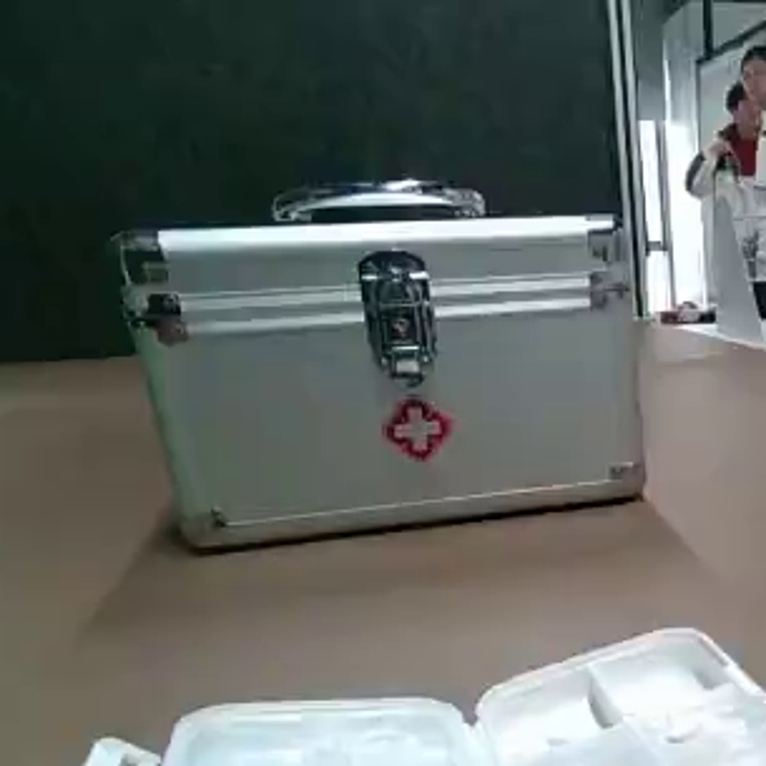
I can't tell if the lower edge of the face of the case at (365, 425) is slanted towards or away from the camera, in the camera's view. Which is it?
Away.

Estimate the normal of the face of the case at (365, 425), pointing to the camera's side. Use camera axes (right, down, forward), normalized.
x=0.00, y=0.12, z=-0.99

